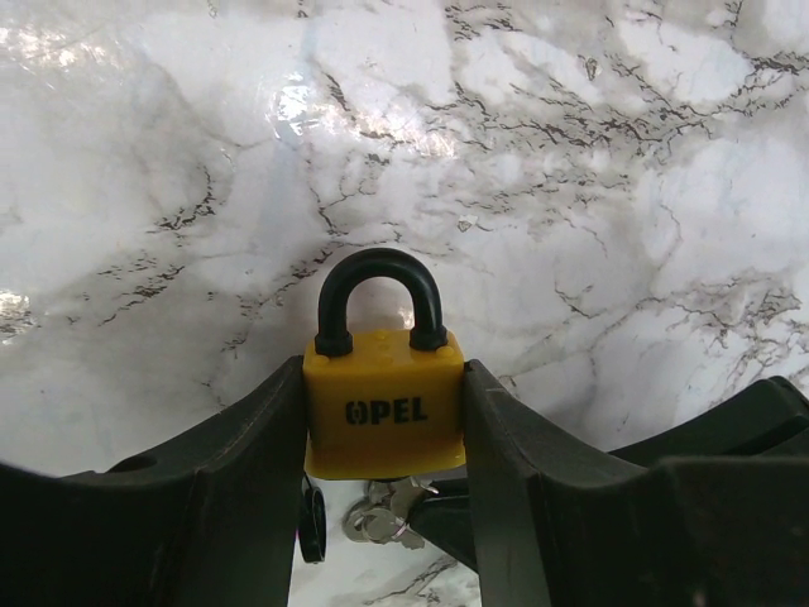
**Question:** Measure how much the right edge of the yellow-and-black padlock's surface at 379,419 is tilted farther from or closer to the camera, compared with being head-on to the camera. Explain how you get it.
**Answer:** Normal (right, down, forward): x=0.12, y=0.32, z=-0.94
Result: 5 degrees farther from the camera

